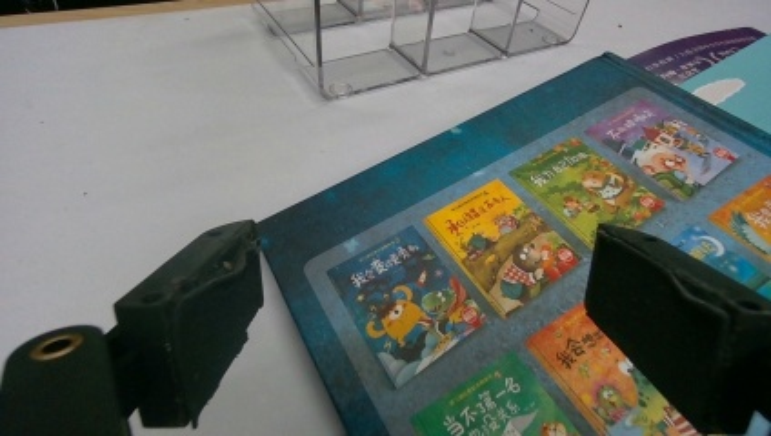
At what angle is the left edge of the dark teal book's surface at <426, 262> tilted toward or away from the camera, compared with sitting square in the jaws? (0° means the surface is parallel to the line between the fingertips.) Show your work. Normal (right, down, forward): (-0.08, -0.61, -0.79)
Line between the fingertips: (1.00, 0.00, 0.00)
Result: Away by 4°
